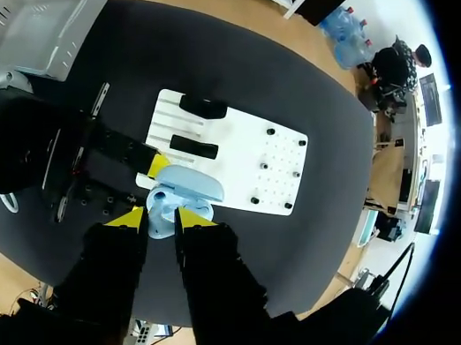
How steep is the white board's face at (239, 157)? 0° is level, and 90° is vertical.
0 deg.
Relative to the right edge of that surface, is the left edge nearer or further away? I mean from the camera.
Nearer.
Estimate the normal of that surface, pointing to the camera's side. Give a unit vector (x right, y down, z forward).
(0.35, 0.10, -0.93)
